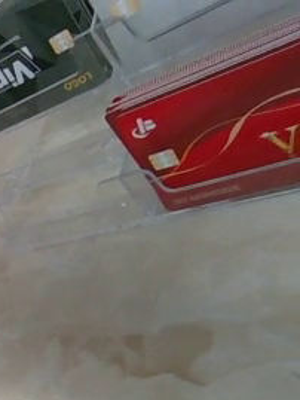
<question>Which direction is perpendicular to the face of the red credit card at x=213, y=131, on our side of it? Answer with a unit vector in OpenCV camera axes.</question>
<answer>(-0.32, 0.61, -0.73)</answer>
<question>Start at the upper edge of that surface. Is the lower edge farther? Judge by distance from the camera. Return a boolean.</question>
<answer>true</answer>
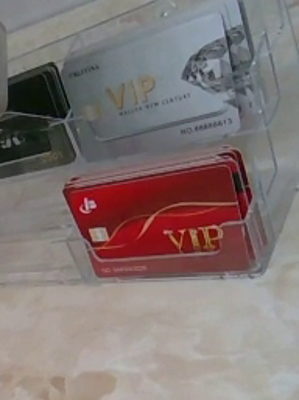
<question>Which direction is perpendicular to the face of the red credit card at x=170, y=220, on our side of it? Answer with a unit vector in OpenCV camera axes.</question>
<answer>(-0.38, 0.43, -0.81)</answer>
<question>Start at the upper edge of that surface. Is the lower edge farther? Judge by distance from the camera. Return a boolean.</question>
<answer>true</answer>
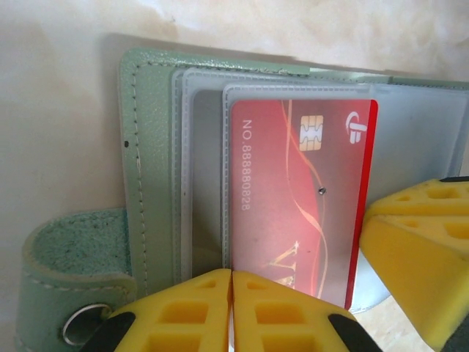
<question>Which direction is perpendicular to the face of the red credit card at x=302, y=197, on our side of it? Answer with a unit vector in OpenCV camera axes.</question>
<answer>(0.45, 0.22, -0.87)</answer>
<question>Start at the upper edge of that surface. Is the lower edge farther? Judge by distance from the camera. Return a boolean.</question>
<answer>true</answer>
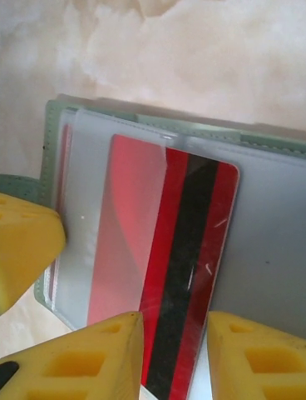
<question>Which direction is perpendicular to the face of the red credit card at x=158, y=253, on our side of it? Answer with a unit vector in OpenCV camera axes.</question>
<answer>(-0.67, 0.05, -0.74)</answer>
